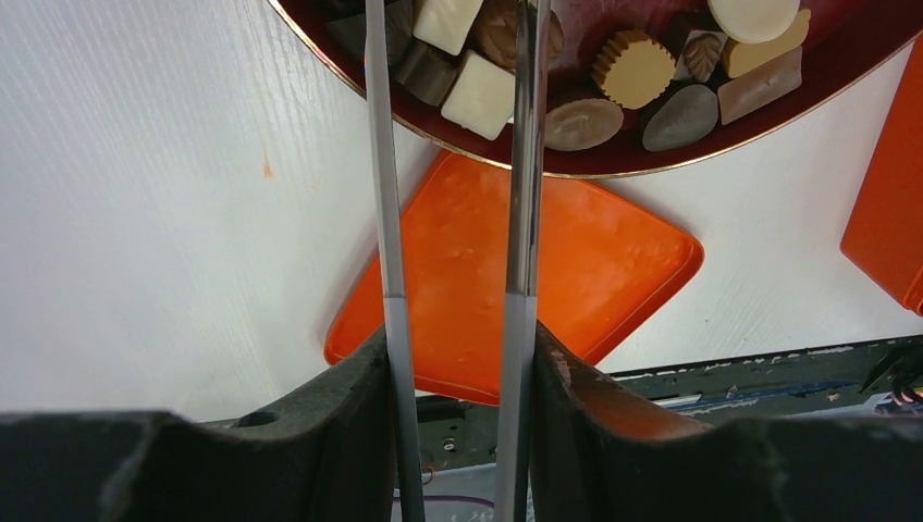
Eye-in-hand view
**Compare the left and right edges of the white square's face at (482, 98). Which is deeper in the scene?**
right

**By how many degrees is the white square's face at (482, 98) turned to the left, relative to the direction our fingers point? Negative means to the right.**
-9

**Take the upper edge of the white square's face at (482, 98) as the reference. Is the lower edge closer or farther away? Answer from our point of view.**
farther away

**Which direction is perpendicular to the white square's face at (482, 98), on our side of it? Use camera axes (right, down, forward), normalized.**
[0.16, 0.66, -0.74]

